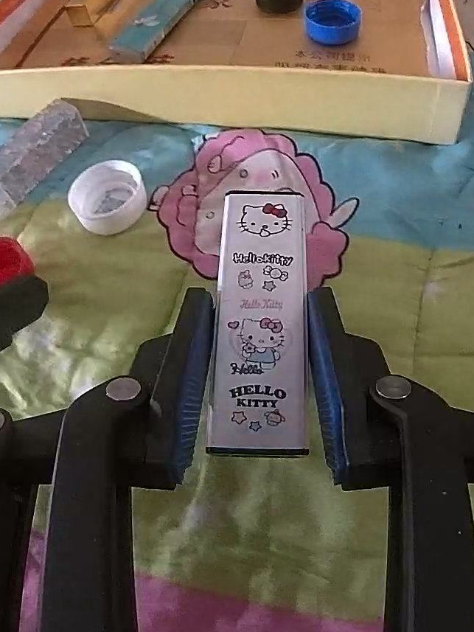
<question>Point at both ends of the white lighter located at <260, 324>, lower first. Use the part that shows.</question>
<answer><258, 455> and <261, 192></answer>
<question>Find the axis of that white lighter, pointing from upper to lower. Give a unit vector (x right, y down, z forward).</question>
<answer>x=-0.03, y=0.94, z=-0.33</answer>
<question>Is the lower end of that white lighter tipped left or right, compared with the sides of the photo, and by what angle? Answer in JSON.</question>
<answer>{"direction": "left", "degrees": 1}</answer>
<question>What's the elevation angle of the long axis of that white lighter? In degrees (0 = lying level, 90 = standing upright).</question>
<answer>4 degrees</answer>
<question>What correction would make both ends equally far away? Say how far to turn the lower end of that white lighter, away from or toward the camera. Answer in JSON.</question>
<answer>{"turn": "away", "degrees": 20}</answer>
